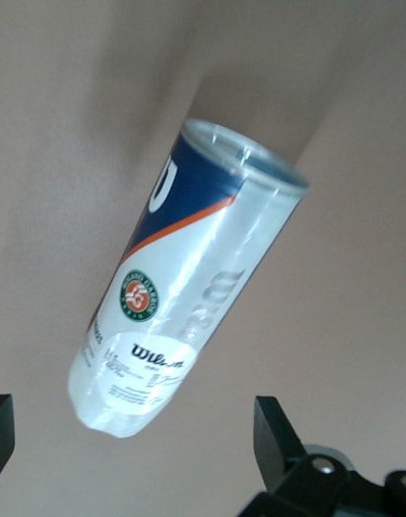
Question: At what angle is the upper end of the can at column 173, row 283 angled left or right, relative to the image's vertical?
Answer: Right by 29°

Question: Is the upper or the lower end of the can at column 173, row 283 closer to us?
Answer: The upper end

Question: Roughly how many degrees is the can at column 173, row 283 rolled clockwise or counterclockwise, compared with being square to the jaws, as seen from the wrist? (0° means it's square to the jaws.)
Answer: Clockwise by 28°

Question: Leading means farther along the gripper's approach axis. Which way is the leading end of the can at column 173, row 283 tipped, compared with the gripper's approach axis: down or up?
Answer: Down

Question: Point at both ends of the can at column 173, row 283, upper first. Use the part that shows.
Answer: column 252, row 140 and column 92, row 429

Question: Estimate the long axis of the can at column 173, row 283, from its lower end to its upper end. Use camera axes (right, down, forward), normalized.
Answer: x=0.45, y=-0.79, z=-0.40

